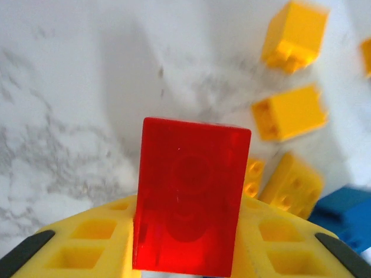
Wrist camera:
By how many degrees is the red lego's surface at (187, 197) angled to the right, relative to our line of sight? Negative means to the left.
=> 3
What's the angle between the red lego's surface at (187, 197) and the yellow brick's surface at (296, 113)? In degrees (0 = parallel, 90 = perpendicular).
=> 12 degrees
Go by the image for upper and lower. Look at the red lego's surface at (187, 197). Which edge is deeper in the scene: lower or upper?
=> lower
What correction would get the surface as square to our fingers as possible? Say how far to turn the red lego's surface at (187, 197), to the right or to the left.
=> turn it left by 2 degrees
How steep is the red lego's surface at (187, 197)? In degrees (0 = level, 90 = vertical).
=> 11 degrees
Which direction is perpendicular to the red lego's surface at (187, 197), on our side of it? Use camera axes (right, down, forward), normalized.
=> (0.03, 0.10, -0.99)
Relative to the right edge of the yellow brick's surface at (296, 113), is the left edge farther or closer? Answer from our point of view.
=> closer
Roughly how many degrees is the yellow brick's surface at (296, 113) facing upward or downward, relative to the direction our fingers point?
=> up by 34 degrees
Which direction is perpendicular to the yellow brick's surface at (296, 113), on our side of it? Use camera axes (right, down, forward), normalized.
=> (0.18, -0.06, -0.98)
